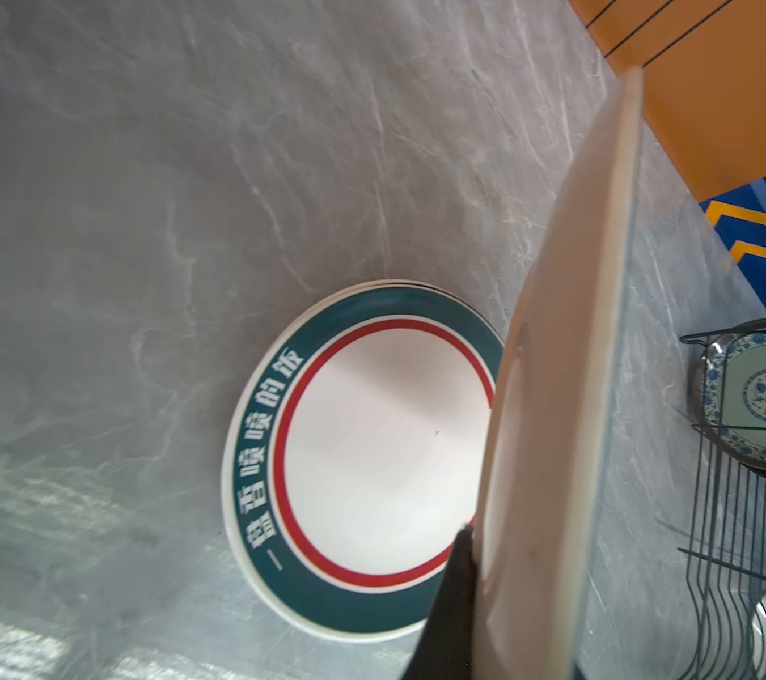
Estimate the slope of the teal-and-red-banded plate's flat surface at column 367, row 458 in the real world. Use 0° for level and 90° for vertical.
1 degree.
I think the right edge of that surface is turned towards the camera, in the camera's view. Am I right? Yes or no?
No.
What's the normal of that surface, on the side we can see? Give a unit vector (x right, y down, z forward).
(0.32, -0.11, -0.94)
